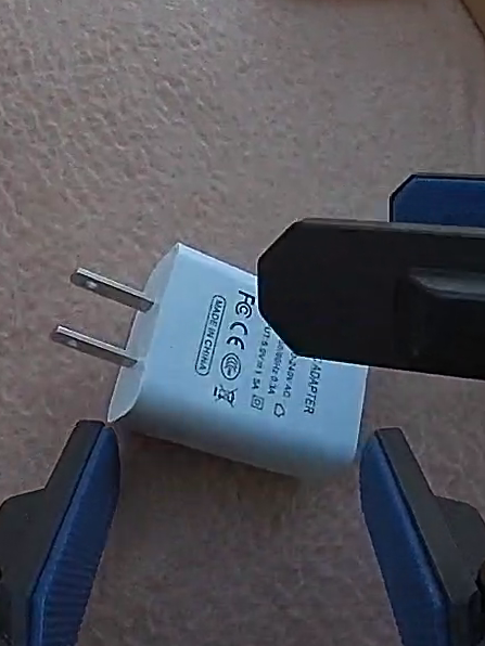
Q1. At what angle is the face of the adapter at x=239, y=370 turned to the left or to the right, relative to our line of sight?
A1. right by 24 degrees

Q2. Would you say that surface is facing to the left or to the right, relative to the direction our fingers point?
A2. right

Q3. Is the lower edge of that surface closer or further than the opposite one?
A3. closer

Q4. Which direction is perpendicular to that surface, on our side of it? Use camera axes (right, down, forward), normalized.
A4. (0.40, -0.29, -0.87)

